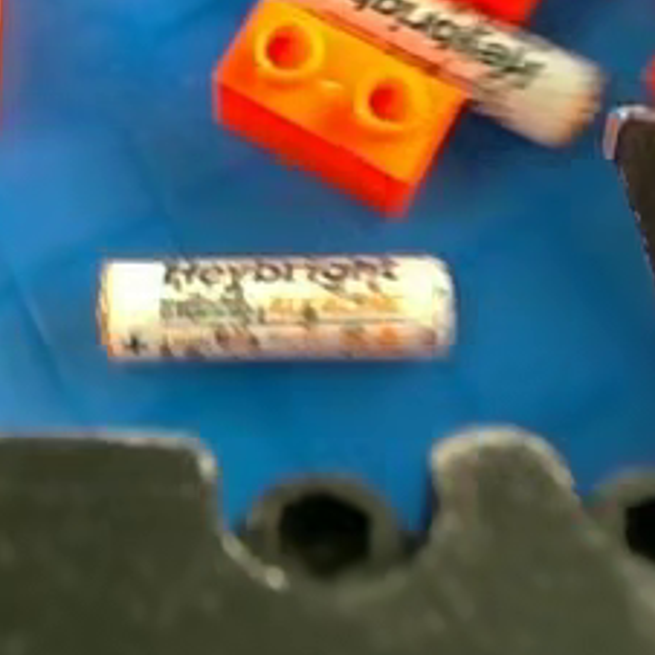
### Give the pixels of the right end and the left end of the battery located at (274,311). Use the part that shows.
(452,306) and (99,315)

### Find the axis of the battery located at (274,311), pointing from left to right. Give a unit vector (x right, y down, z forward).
x=1.00, y=-0.03, z=0.07

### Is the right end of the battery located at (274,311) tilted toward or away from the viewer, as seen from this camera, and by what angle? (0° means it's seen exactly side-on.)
1 degree away

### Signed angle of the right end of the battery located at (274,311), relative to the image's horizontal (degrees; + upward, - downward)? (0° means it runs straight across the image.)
1

